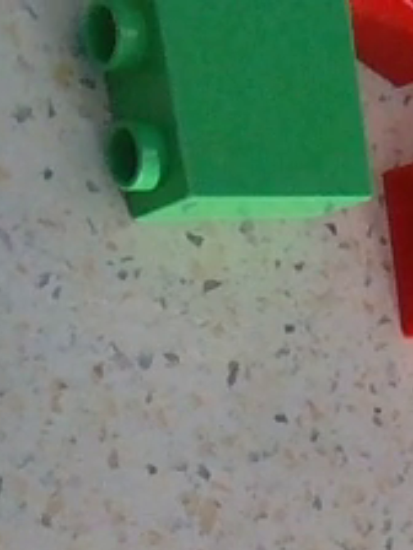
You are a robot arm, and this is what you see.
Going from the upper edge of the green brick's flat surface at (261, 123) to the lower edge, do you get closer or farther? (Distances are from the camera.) Closer
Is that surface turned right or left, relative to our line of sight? Right
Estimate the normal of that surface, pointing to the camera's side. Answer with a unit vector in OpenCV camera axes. (0.57, -0.18, -0.80)
